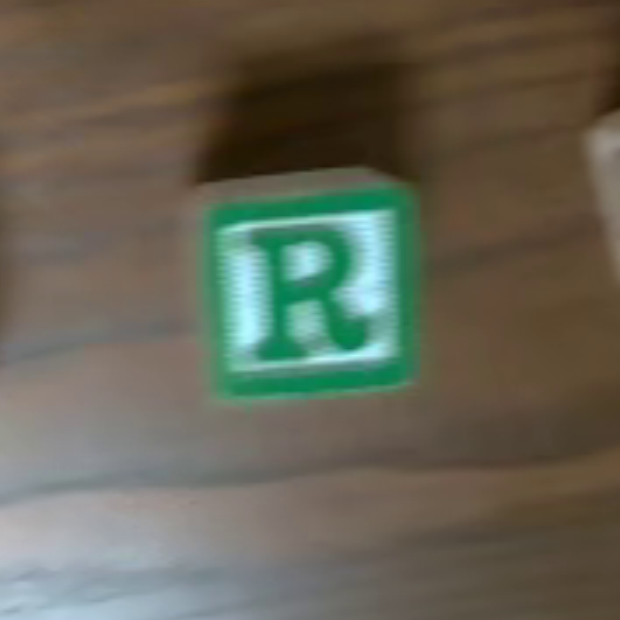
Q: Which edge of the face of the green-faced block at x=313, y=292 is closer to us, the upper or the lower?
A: the upper edge
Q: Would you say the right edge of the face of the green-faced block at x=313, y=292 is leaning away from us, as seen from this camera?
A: yep
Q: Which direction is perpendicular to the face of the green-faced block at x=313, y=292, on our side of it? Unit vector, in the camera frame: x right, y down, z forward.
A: x=0.15, y=0.19, z=-0.97
